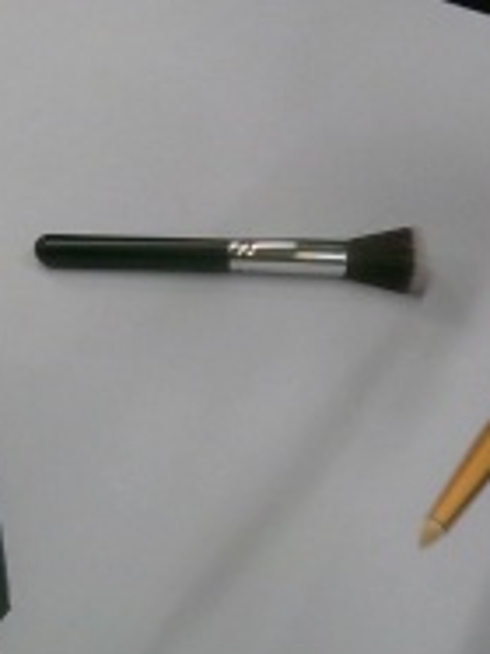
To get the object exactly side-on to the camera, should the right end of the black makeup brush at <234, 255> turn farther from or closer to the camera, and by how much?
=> Turn it closer to the camera by 2 degrees
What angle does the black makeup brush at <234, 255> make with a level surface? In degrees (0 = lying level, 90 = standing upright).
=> 1 degree
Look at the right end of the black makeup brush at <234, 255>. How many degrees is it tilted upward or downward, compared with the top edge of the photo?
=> Down by 2 degrees
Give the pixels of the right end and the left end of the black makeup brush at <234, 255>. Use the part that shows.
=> <426, 262> and <36, 250>
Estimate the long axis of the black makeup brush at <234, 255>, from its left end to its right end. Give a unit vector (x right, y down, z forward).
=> [1.00, 0.02, 0.05]
